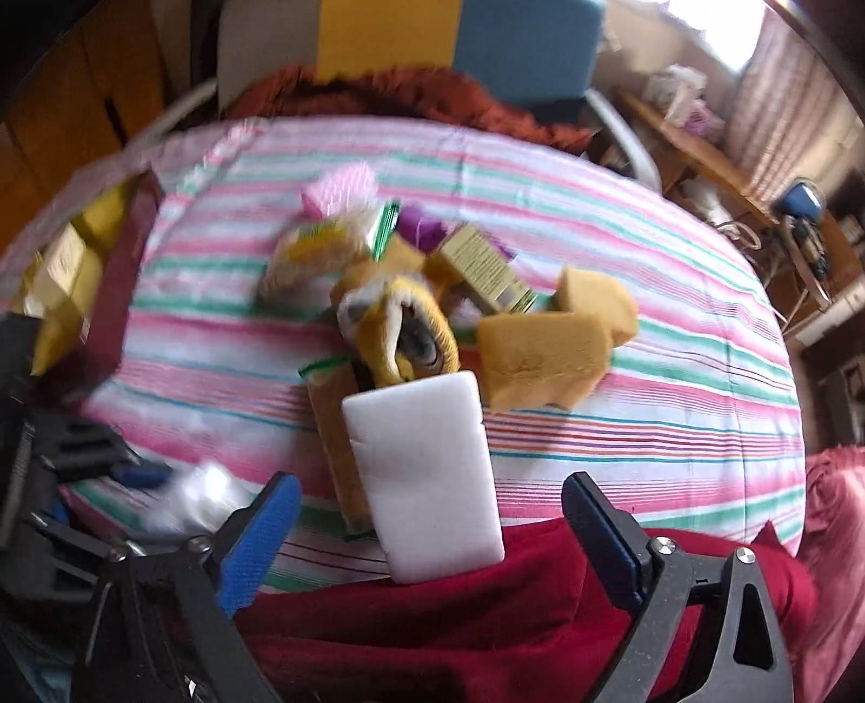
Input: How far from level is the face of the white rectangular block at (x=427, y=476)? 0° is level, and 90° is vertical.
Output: 24 deg
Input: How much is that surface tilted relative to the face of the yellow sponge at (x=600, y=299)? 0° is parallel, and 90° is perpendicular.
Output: 25 deg
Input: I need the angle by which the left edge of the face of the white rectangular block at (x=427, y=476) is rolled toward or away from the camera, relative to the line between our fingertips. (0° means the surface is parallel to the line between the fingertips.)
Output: 1 deg toward the camera
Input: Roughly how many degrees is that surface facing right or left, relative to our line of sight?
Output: 1 deg right
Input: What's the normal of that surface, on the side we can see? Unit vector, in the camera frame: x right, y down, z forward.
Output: (0.03, -0.06, -1.00)
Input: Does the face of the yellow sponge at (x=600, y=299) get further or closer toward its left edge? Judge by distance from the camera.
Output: Closer
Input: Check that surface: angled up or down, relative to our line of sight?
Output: Up
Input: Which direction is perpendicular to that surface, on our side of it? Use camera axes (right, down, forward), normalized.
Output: (0.12, -0.46, -0.88)
